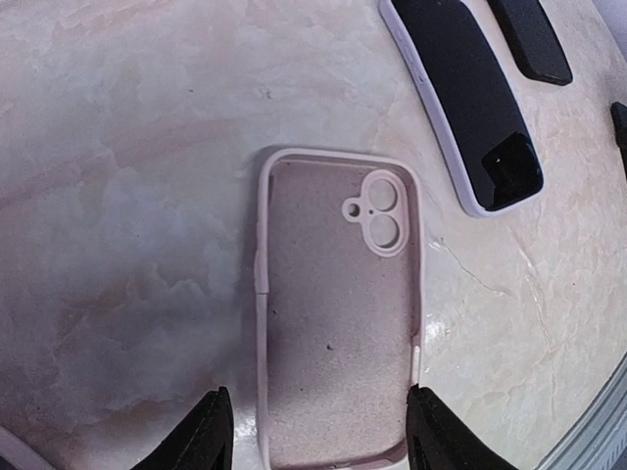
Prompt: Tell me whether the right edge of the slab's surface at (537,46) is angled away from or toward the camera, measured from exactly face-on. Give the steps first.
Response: Normal (right, down, forward): x=0.26, y=-0.09, z=-0.96
Result: away

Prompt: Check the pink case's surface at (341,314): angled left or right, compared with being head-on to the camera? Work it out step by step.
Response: Normal (right, down, forward): x=0.27, y=-0.11, z=-0.96
Result: right

